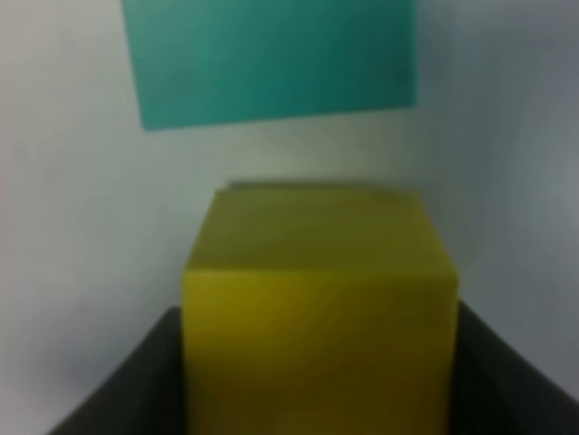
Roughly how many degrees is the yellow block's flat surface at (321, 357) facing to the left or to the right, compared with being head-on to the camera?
3 deg right

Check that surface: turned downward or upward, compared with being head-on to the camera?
Down

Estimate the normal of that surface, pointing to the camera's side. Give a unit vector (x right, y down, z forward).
x=0.00, y=0.30, z=-0.95

